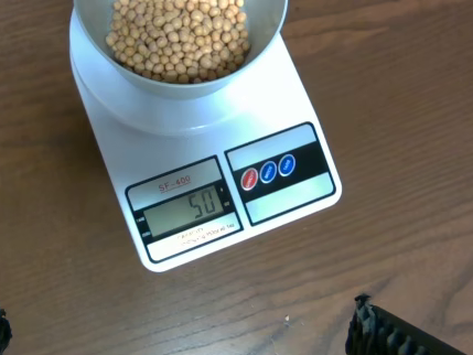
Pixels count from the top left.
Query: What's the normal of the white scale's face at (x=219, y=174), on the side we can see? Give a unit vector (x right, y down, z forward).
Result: (0.26, -0.12, -0.96)
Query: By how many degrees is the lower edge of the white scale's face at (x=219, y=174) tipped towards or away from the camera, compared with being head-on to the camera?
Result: towards by 7°
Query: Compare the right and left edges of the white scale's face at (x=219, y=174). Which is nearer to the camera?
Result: left
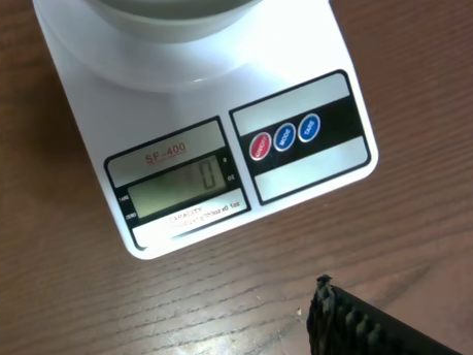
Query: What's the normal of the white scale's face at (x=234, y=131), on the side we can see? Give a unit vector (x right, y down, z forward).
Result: (0.26, 0.06, -0.96)
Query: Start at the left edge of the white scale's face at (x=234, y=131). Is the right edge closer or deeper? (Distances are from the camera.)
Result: deeper
